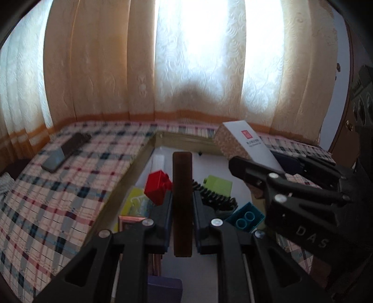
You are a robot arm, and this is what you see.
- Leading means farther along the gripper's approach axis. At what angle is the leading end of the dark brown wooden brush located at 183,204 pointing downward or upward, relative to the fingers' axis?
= 65° up
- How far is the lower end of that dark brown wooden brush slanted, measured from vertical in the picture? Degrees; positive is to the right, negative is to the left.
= 0
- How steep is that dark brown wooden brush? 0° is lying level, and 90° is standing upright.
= 43°
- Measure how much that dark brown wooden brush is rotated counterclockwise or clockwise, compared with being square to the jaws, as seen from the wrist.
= 0°
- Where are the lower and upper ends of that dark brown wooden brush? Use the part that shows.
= 183,257 and 183,151
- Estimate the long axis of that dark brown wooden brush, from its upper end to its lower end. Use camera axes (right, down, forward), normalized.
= [0.00, 0.98, -0.22]
